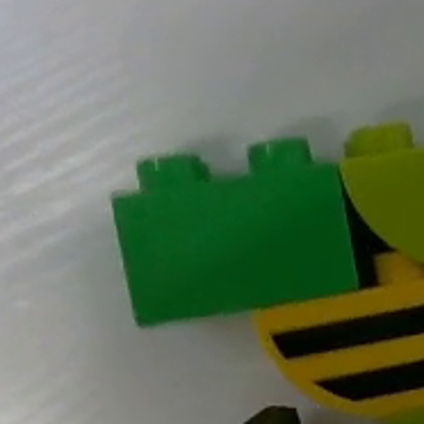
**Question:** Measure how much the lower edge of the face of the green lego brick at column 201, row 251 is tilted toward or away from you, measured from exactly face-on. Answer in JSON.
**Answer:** {"direction": "none", "degrees": 0}

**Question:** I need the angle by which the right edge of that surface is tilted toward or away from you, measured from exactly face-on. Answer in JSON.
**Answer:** {"direction": "toward", "degrees": 9}

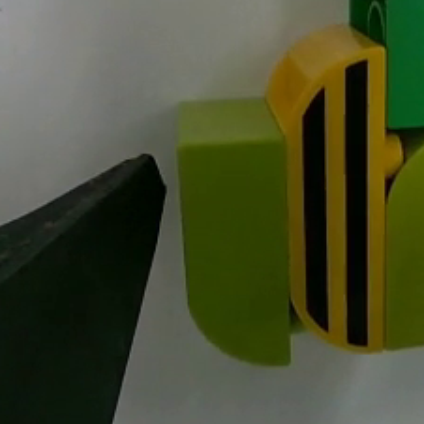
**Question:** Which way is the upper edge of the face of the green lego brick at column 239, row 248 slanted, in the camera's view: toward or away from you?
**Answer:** toward

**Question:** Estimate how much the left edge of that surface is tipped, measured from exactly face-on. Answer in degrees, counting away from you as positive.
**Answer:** -5

